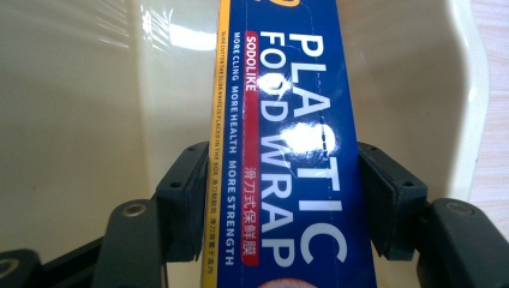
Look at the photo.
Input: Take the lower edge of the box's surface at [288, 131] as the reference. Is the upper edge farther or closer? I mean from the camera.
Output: farther
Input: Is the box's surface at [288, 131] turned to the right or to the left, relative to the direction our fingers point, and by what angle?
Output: right by 5°
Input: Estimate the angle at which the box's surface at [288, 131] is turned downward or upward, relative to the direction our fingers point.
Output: up by 36°
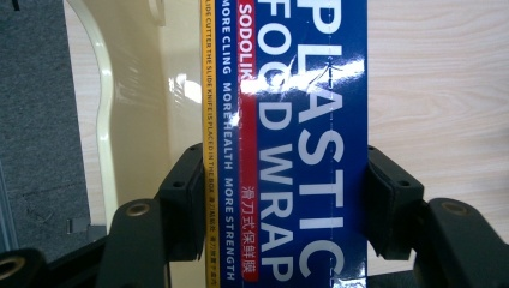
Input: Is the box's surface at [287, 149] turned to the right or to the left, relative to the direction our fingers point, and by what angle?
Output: right by 2°
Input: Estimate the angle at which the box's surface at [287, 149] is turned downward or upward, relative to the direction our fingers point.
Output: up by 16°
